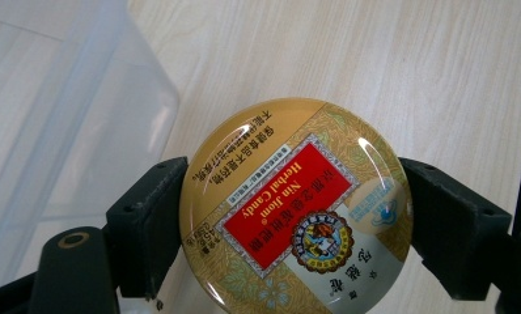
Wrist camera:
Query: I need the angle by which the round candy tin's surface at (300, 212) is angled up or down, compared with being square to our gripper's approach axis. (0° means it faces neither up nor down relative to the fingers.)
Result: up by 23°
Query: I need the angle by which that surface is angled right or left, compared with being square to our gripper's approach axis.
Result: 0°
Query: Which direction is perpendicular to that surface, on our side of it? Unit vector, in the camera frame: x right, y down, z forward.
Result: (-0.02, -0.10, -0.99)
